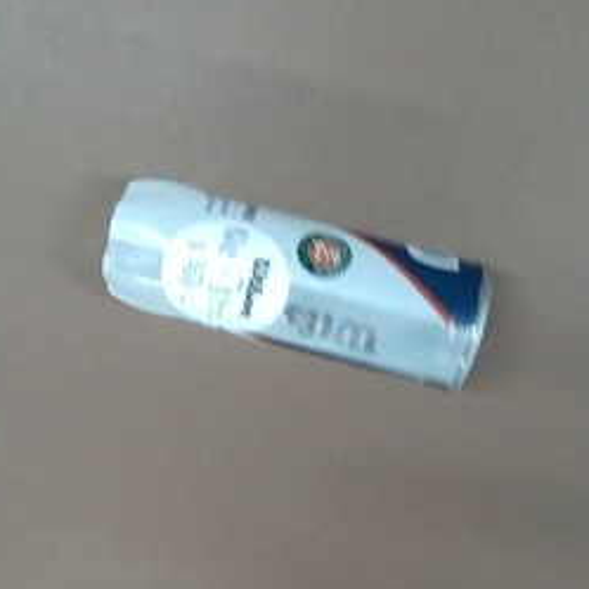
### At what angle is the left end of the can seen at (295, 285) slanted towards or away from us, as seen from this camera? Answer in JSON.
{"direction": "away", "degrees": 6}

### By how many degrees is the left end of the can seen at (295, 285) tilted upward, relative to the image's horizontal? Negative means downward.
16

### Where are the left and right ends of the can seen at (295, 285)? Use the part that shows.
(108, 233) and (481, 338)

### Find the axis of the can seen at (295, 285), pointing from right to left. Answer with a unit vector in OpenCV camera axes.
x=-0.96, y=-0.27, z=0.09

